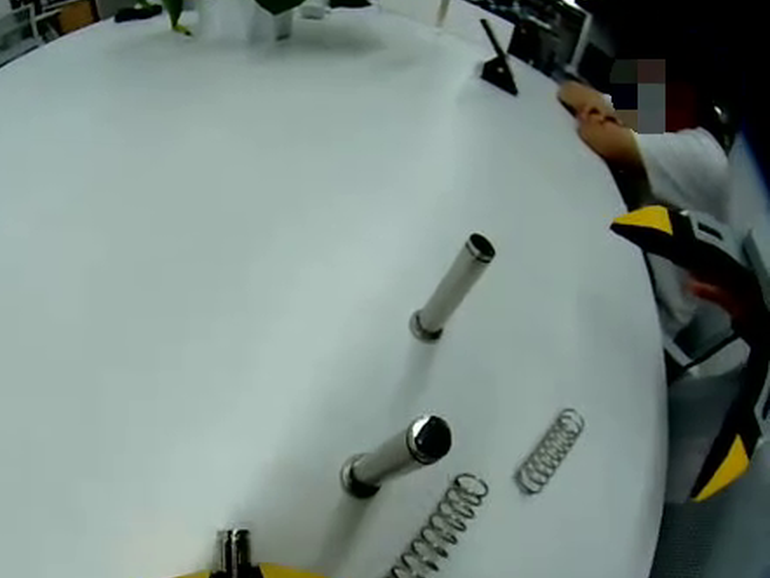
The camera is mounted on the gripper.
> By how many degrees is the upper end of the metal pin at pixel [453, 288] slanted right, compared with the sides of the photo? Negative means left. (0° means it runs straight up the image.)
35
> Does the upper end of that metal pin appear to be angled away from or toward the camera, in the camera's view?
Toward the camera
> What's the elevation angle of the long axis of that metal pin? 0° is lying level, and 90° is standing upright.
89°
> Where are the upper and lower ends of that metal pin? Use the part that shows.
[486, 238] and [416, 338]
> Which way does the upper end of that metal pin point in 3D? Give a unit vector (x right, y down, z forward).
[0.31, -0.60, -0.74]
